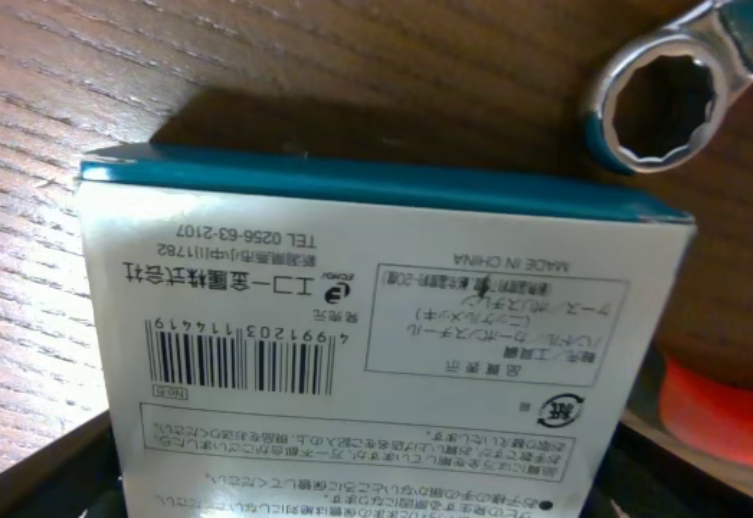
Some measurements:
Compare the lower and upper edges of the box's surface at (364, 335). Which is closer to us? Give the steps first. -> Normal (right, down, forward): x=0.04, y=0.38, z=-0.92
Result: Upper
